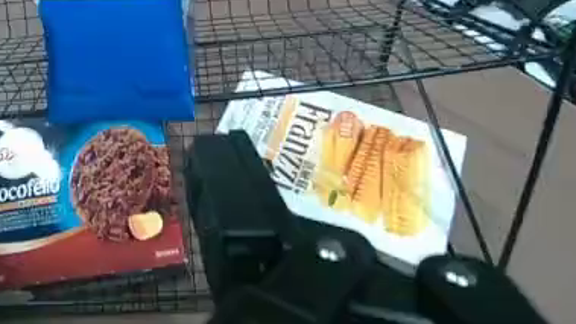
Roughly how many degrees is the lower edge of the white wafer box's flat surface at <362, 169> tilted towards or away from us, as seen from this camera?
Towards by 26 degrees
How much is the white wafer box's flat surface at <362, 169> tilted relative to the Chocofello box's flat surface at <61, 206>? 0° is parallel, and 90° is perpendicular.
5 degrees
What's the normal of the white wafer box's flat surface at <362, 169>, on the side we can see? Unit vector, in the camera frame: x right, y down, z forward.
x=-0.01, y=-0.43, z=-0.90
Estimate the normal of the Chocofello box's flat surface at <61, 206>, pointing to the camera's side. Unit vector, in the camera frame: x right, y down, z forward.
x=0.08, y=-0.41, z=-0.91
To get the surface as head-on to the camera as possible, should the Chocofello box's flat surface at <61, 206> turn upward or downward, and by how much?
Turn it down by 21 degrees
